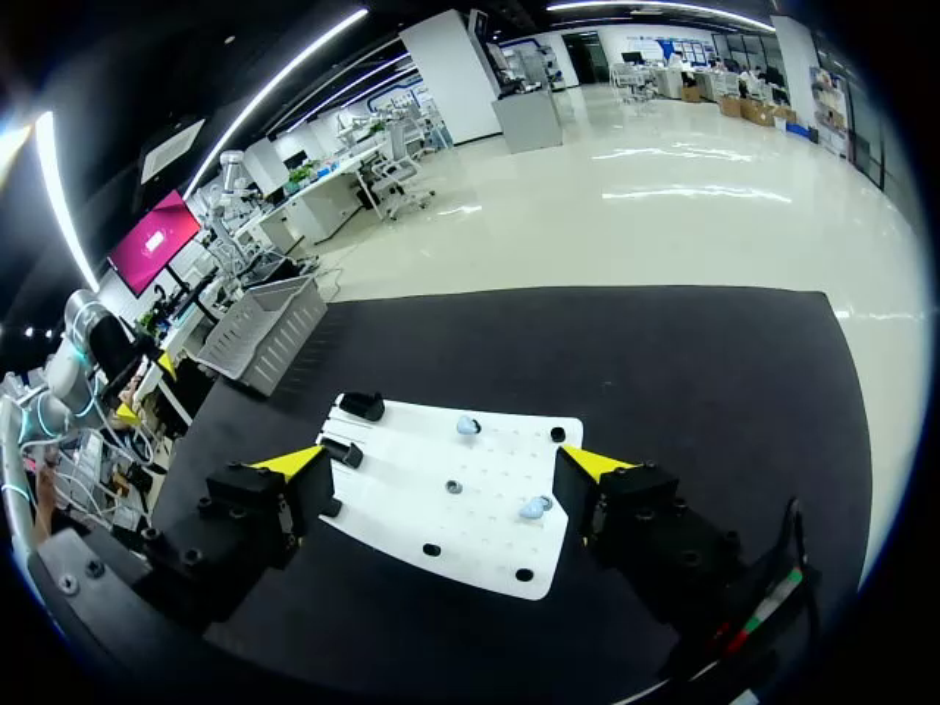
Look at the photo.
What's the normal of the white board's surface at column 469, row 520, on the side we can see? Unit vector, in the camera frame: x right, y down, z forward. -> [-0.33, -0.61, -0.72]
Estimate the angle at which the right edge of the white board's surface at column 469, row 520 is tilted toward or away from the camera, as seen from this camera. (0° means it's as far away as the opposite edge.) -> 19° toward the camera.
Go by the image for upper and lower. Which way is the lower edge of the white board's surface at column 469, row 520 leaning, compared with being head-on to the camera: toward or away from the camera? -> Toward the camera.
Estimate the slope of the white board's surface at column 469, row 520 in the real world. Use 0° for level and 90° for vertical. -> 1°.
